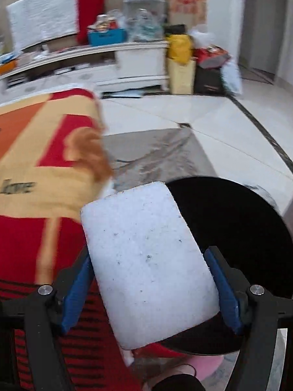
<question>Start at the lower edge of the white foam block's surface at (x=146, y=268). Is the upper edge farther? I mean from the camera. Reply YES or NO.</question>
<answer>YES</answer>
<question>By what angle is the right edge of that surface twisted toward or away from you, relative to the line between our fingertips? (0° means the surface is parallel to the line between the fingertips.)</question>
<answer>2 degrees toward me</answer>
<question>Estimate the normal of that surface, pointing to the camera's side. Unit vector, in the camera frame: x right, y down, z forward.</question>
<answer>[-0.03, -0.59, -0.81]</answer>
